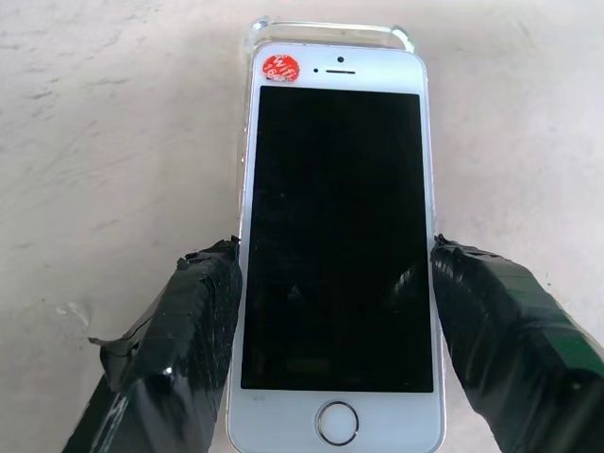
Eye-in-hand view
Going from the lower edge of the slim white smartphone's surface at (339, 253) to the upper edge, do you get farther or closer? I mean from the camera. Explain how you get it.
Normal (right, down, forward): [0.07, -0.26, -0.96]
Result: Farther
